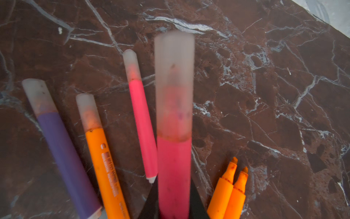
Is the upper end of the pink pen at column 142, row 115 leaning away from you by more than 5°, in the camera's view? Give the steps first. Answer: Ends: upper column 128, row 49; lower column 155, row 182
Axis, lower to upper (right, down, forward): (-0.26, -0.95, 0.19)
Result: yes
